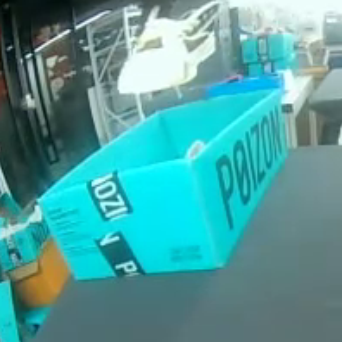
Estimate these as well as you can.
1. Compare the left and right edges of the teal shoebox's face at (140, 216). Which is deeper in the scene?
Left
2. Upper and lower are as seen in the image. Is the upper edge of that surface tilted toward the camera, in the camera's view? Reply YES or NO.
YES
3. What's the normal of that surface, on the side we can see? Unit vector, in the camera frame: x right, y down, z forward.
(-0.42, 0.40, -0.82)
